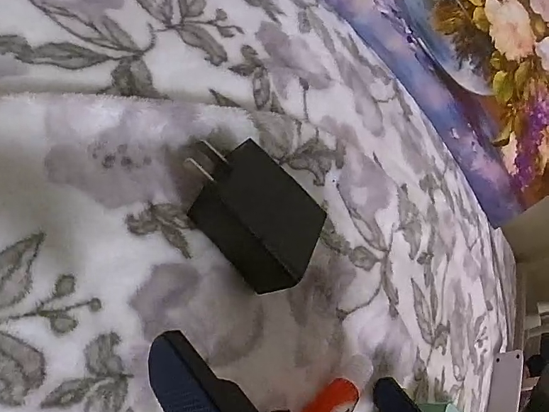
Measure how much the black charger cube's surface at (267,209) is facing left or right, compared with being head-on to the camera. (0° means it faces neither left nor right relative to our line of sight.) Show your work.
Normal (right, down, forward): (0.61, -0.31, -0.73)
Result: right by 39 degrees
